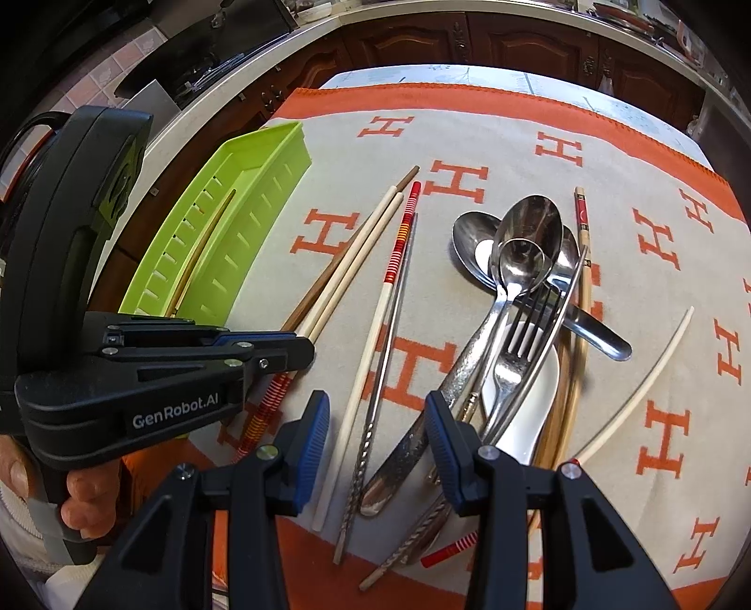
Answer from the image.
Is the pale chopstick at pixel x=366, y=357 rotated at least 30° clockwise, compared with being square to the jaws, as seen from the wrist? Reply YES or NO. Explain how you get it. Ends: upper x=418, y=182; lower x=315, y=531
Axis, lower to upper (right, down, forward): x=0.27, y=-0.90, z=0.34
Fingers: x=0.00, y=-0.20, z=0.98
Result: NO
